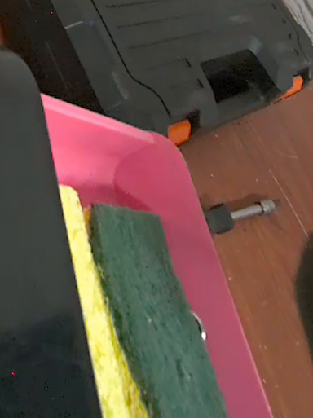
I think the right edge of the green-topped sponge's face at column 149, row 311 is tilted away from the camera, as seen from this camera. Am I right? yep
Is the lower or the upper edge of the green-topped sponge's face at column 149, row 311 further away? upper
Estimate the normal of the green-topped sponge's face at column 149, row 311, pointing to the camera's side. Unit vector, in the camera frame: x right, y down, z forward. [0.73, -0.41, -0.55]
